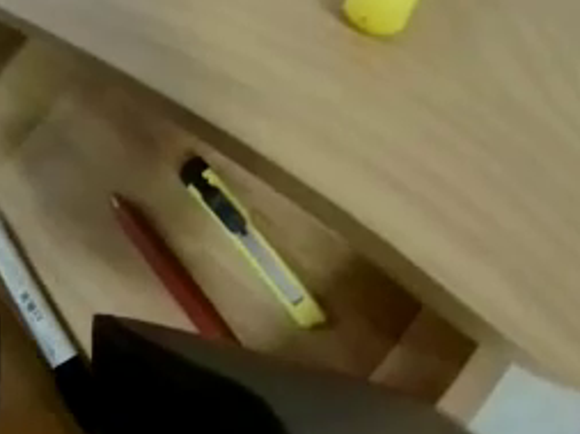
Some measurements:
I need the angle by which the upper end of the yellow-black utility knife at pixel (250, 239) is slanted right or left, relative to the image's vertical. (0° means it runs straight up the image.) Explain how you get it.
Ends: upper (184, 161); lower (317, 326)
Result: 39 deg left
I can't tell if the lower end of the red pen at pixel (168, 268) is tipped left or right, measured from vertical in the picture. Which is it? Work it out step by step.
Ends: lower (228, 347); upper (112, 194)
Result: Right
